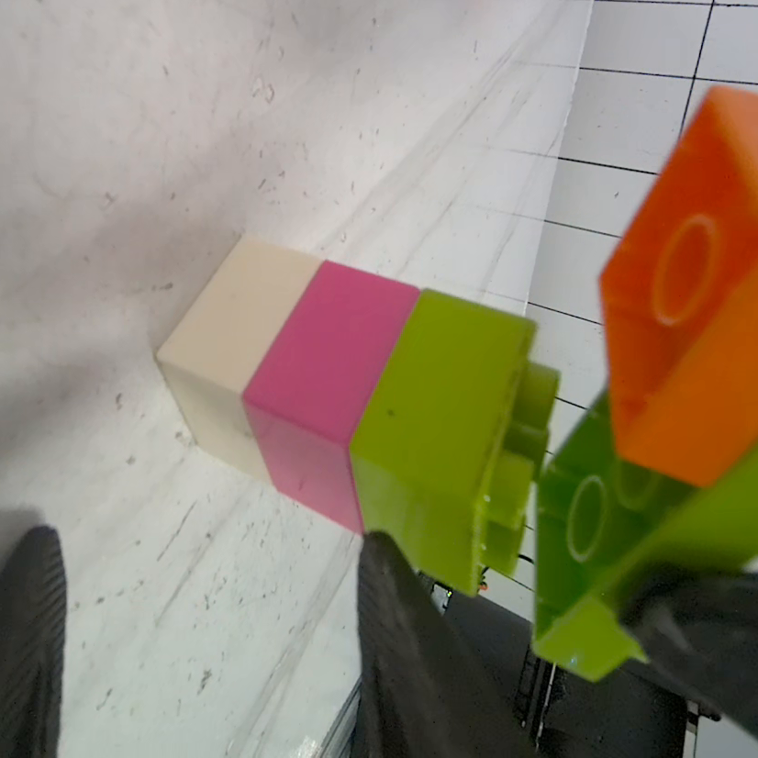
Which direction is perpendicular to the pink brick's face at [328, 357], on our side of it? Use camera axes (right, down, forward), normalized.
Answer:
(0.00, -0.49, -0.87)
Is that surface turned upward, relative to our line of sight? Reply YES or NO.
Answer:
YES
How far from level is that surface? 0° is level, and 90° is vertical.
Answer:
86°
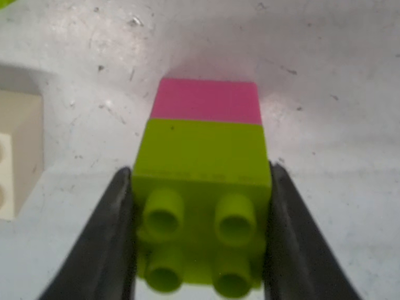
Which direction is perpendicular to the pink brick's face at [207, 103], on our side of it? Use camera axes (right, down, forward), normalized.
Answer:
(0.03, -0.79, -0.61)
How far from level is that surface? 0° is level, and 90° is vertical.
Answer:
87°
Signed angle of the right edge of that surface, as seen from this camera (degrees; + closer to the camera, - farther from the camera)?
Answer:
-4
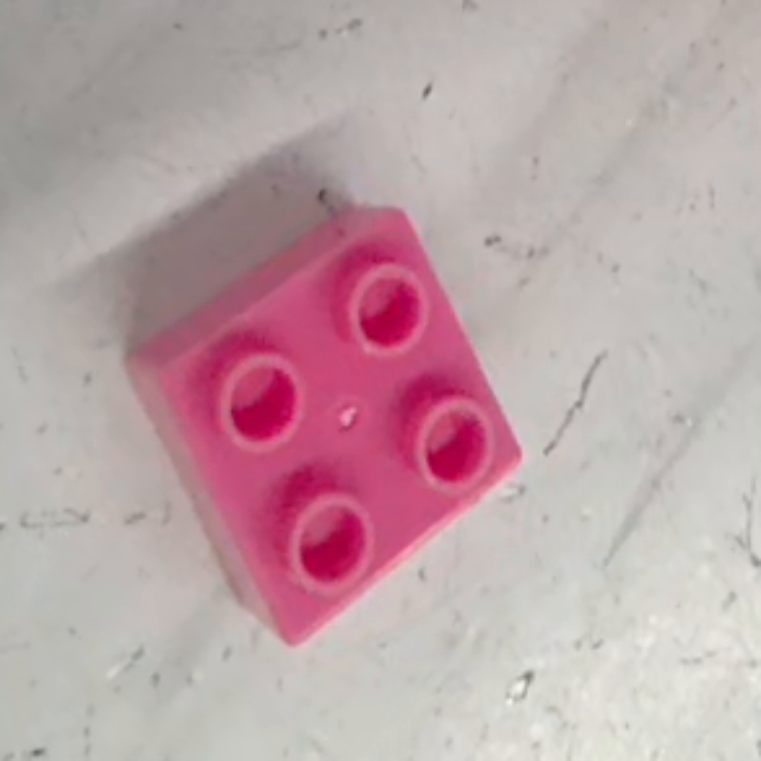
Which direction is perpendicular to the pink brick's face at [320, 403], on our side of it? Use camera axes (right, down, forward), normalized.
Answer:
(0.29, 0.15, -0.94)
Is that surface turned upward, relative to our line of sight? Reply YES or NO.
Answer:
NO
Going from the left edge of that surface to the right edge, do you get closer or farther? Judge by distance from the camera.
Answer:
farther
